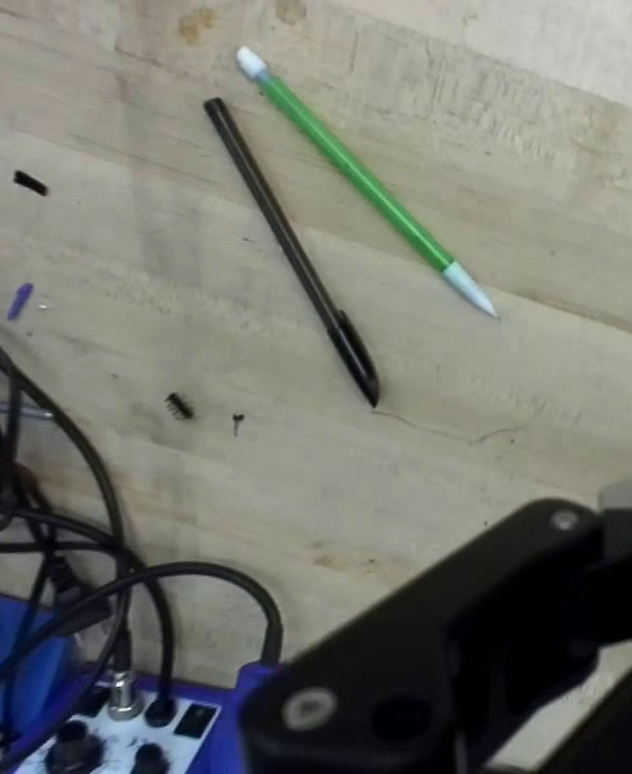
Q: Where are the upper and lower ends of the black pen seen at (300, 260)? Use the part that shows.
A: (208, 100) and (381, 402)
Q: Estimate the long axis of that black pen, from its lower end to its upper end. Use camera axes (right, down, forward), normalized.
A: x=-0.48, y=-0.85, z=-0.23
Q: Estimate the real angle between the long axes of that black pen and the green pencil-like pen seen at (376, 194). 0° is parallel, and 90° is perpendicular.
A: 19 degrees.
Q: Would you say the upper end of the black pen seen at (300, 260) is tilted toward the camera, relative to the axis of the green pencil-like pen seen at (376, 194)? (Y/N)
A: Y
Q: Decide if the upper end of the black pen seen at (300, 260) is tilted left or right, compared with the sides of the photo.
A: Left.
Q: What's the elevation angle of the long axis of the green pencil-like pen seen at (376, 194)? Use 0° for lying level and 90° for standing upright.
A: 0 degrees.
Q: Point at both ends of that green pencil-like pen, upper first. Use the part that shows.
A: (237, 51) and (497, 317)
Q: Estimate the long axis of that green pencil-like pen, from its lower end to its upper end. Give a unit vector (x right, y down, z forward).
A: x=-0.72, y=-0.69, z=-0.04
